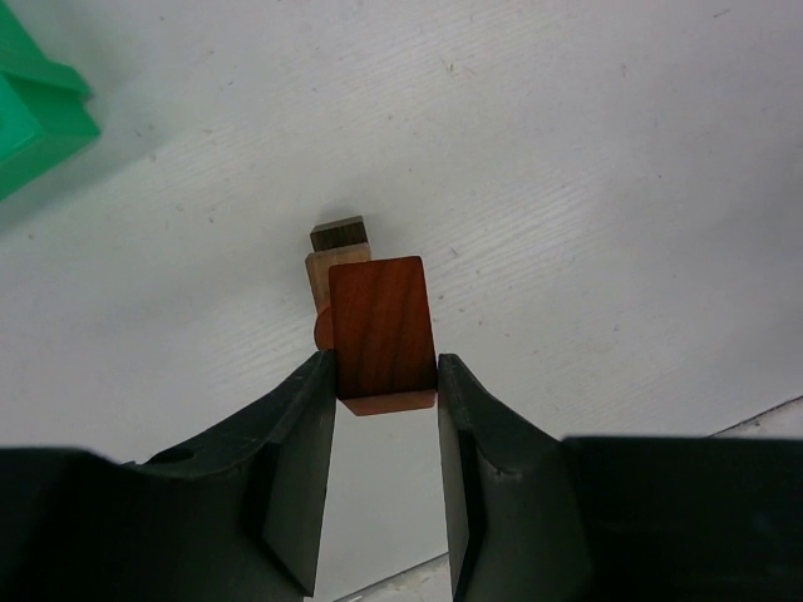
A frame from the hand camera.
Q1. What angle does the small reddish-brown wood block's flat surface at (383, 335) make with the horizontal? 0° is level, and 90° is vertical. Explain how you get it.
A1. Normal (right, down, forward): (-0.03, -0.14, -0.99)
Up: (0.08, 0.26, -0.96)
Result: 24 degrees

